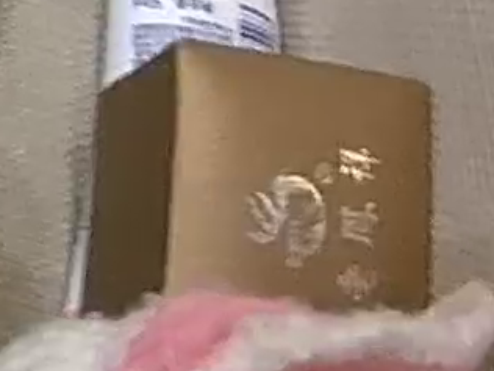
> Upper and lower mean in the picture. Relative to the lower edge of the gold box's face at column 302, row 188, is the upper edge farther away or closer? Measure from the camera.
Farther away.
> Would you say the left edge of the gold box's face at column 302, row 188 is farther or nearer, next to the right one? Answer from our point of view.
Nearer.
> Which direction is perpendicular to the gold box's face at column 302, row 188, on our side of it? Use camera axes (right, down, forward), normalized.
[0.39, -0.25, -0.89]
